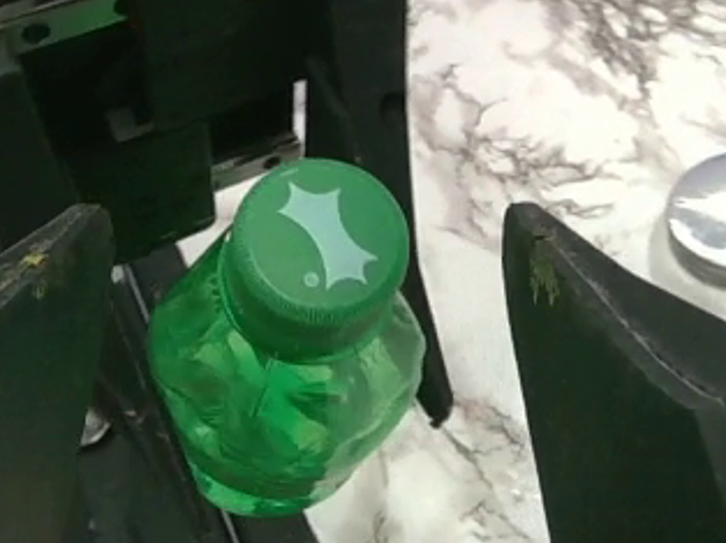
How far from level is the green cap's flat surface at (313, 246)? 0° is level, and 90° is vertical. 32°.
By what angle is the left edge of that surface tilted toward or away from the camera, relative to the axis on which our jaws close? 7° toward.
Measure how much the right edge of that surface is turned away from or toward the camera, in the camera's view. 5° away.
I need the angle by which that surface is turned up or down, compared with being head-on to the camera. 22° up.
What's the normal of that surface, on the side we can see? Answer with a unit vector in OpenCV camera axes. [0.13, -0.35, -0.93]
